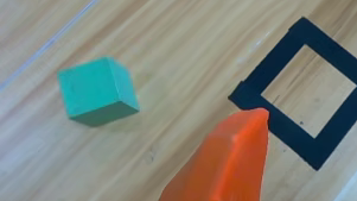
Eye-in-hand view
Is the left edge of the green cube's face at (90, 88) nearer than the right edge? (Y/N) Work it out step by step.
Normal (right, down, forward): [-0.29, -0.23, -0.93]
Result: N
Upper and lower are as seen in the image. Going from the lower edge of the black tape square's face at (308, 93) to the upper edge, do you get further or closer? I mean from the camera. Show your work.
Normal (right, down, forward): [-0.29, -0.23, -0.93]
Result: further
